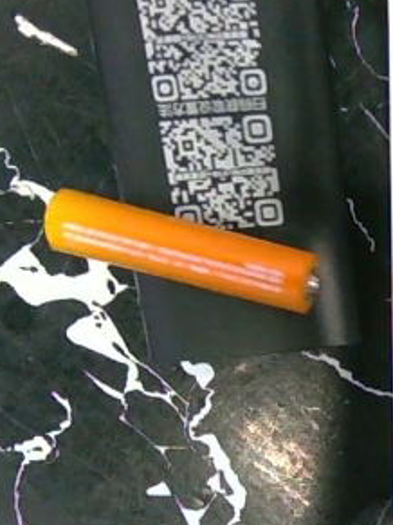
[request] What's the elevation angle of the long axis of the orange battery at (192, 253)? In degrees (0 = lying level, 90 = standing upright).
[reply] 4°
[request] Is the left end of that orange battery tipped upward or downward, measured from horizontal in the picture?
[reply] Up
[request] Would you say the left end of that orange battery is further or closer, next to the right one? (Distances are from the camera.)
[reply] Further
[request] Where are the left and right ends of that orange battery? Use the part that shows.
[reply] (45, 214) and (319, 287)
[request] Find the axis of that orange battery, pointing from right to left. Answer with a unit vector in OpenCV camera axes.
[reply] x=-0.91, y=-0.22, z=0.34
